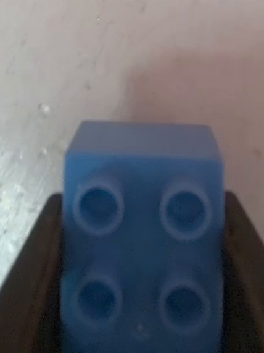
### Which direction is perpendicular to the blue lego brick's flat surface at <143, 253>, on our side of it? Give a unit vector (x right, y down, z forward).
[-0.02, 0.31, -0.95]

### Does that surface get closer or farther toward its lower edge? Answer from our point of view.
Farther.

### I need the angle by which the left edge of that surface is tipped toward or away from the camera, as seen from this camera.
0°.

